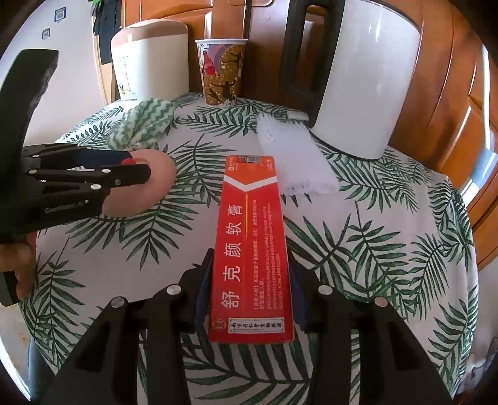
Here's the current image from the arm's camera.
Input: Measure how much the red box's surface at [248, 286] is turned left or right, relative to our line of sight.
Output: right by 2°
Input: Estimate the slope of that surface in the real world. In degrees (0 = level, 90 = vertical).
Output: 2°
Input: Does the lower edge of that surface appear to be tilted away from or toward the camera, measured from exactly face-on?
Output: toward the camera
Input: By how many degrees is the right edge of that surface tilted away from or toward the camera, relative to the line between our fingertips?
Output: away from the camera by 1°
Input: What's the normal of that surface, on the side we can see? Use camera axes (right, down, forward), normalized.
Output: (0.04, -0.67, -0.74)
